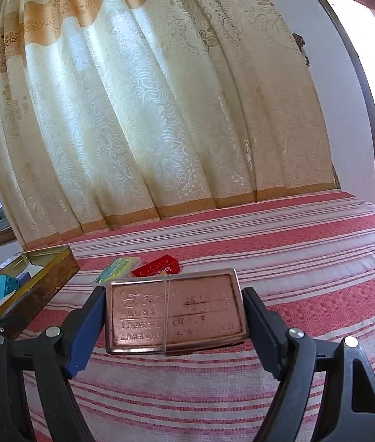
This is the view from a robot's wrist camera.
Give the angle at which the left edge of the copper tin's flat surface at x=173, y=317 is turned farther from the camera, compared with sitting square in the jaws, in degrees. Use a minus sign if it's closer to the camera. 4
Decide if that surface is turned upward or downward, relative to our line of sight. Up
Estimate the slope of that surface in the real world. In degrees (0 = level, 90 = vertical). 31°
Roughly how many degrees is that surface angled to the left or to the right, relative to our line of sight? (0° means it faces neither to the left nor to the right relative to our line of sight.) Left by 3°
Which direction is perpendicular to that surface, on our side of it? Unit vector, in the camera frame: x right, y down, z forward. x=-0.01, y=-0.67, z=-0.74
